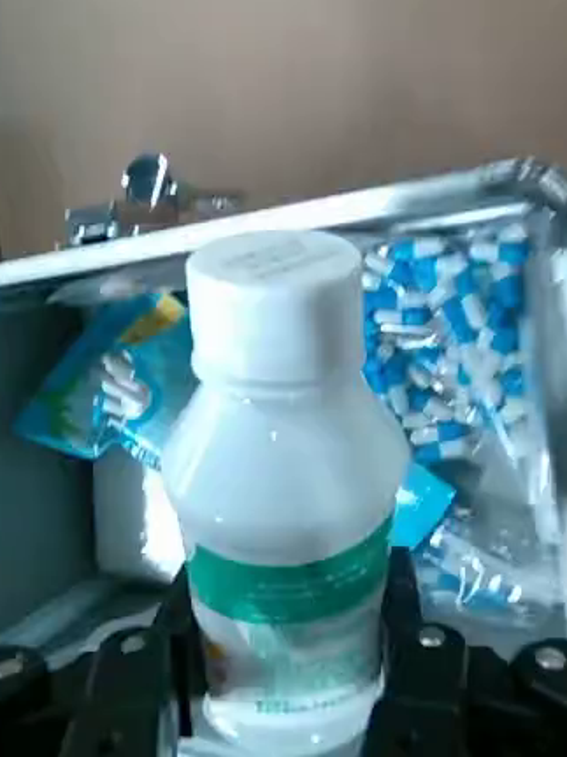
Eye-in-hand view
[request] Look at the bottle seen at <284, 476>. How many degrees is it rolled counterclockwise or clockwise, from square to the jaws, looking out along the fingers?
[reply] 0 degrees
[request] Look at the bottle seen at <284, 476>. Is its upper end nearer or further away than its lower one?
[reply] nearer
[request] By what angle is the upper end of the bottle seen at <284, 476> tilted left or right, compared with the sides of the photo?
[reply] left by 2 degrees
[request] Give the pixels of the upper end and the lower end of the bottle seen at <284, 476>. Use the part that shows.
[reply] <277, 232> and <293, 755>
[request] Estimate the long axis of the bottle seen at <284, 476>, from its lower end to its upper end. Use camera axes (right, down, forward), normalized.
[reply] x=-0.03, y=-0.95, z=-0.32
